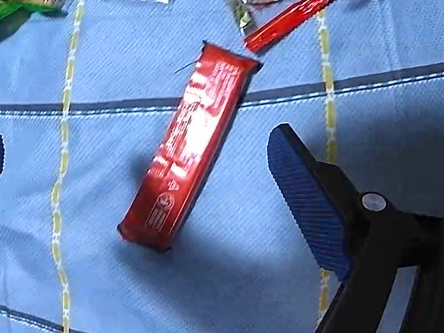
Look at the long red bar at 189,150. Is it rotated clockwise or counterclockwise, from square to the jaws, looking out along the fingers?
clockwise
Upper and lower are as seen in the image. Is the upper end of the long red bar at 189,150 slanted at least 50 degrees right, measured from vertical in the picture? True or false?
false
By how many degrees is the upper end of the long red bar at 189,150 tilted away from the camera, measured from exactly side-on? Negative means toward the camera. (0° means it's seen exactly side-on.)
-7
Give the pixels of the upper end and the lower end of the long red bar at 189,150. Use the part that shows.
237,51 and 136,245
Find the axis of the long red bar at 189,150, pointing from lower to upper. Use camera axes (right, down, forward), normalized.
(0.44, -0.89, -0.11)
